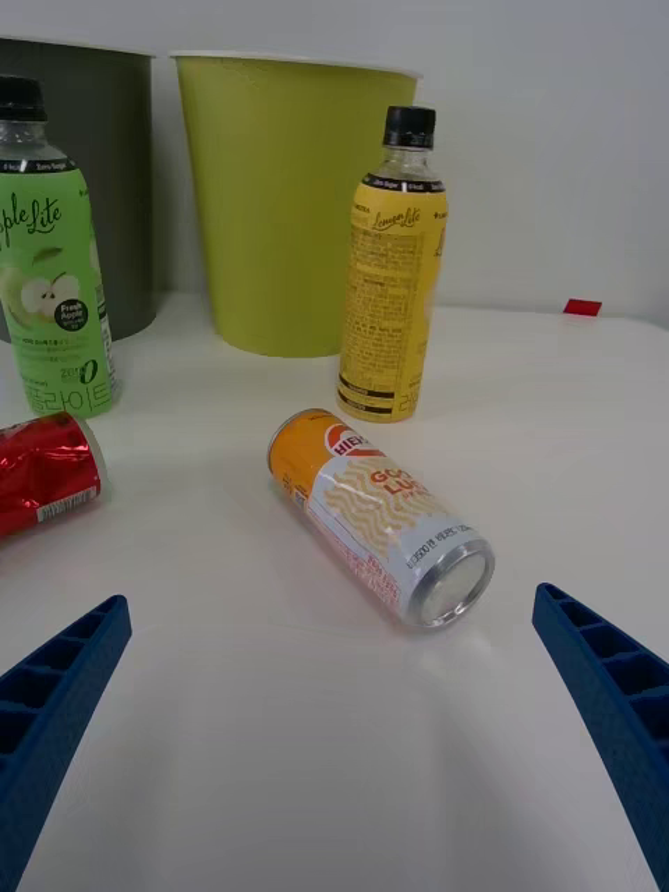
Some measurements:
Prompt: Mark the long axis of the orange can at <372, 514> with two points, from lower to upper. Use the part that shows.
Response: <466, 609> and <284, 423>

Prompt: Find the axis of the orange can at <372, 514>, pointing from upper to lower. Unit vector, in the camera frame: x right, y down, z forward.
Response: x=0.54, y=0.52, z=-0.66

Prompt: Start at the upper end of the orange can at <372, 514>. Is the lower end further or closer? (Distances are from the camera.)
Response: Closer.

